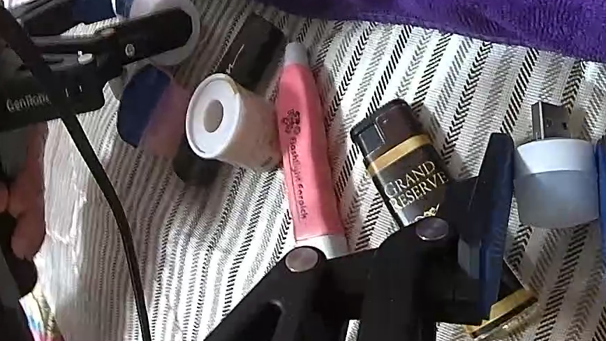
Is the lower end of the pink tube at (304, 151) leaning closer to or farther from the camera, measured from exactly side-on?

closer

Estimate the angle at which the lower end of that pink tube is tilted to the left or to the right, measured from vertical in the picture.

right by 8°

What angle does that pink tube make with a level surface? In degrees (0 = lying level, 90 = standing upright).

2°

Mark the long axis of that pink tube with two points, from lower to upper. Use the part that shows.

(324, 258) and (294, 43)

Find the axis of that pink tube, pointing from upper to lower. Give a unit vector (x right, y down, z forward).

x=0.12, y=0.94, z=-0.32

